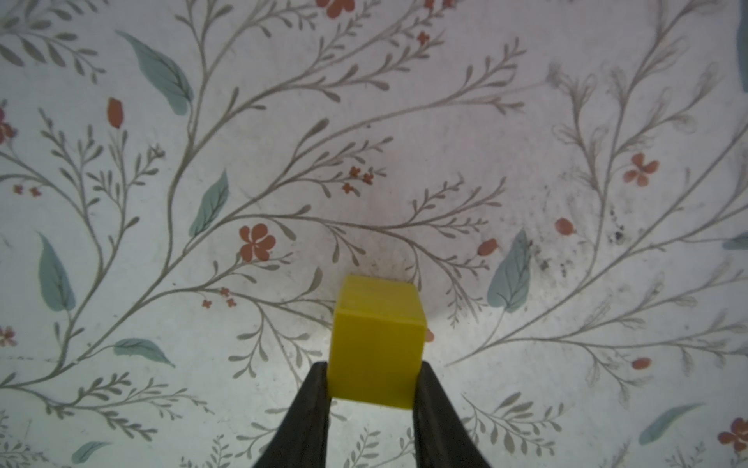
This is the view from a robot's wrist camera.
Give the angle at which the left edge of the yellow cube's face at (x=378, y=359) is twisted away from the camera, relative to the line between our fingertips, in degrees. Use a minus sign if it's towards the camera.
0

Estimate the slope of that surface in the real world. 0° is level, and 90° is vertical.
5°.

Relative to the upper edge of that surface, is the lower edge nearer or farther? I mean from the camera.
Farther.

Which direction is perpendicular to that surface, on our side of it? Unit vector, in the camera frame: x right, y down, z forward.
[0.02, 0.14, -0.99]

